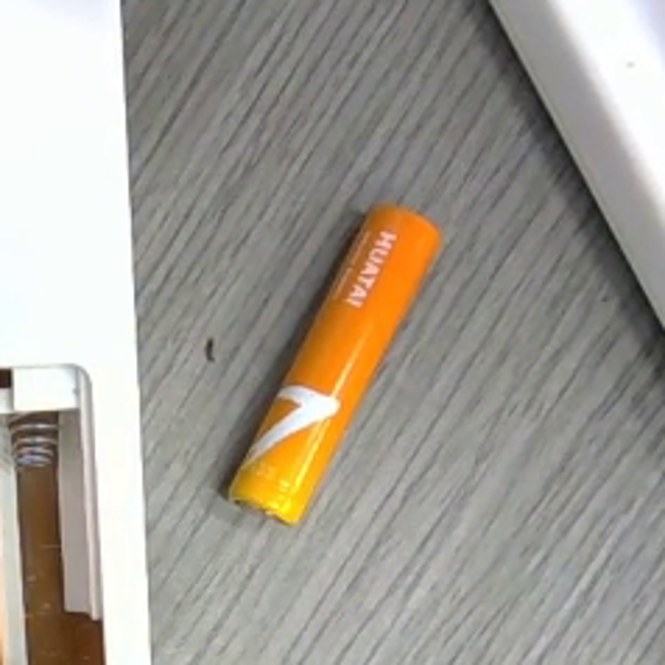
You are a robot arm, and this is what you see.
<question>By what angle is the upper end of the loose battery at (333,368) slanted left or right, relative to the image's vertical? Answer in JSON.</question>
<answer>{"direction": "right", "degrees": 25}</answer>
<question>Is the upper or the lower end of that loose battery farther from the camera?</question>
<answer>The upper end</answer>
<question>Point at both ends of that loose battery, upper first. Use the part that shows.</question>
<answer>(409,208) and (263,515)</answer>
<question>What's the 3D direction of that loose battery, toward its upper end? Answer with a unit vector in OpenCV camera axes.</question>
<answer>(0.39, -0.87, 0.29)</answer>
